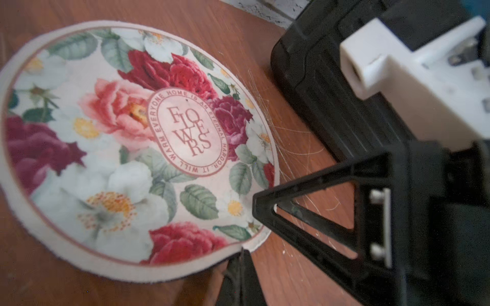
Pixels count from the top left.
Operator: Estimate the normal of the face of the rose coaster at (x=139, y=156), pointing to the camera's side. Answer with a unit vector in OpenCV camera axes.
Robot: (0.59, -0.41, -0.69)
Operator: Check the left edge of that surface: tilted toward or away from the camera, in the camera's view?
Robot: Toward
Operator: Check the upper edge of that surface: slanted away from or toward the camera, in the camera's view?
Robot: Away
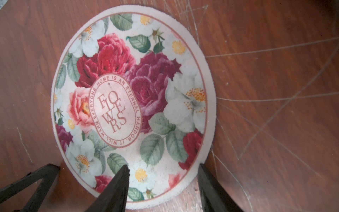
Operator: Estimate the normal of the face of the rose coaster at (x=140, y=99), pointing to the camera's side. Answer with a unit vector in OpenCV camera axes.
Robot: (-0.25, 0.05, -0.97)
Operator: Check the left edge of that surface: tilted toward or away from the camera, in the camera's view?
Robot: Away
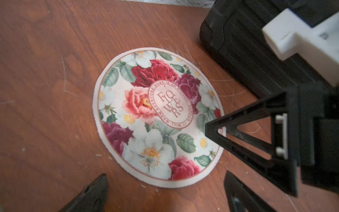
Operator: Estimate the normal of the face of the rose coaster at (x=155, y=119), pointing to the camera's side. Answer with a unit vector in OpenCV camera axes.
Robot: (0.41, -0.43, -0.81)
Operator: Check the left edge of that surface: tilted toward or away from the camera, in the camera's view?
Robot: Toward
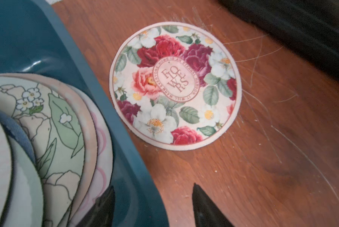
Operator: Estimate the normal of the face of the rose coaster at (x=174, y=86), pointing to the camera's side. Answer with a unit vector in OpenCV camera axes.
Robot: (0.16, -0.29, -0.94)
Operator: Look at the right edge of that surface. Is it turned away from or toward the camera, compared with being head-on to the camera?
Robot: Away
